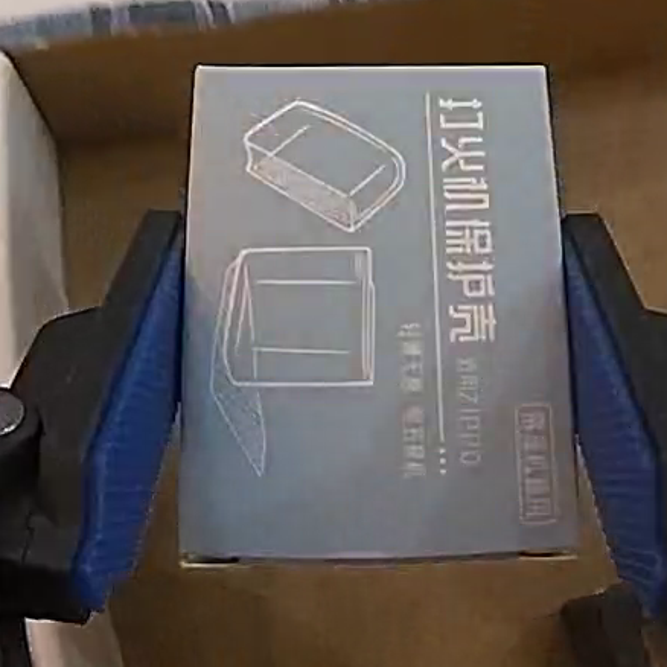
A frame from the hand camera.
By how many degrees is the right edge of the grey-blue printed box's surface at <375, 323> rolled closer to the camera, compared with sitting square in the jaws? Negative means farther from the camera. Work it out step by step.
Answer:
Normal (right, down, forward): (-0.03, -0.15, -0.99)
Line between the fingertips: (1.00, 0.01, -0.03)
Result: 0
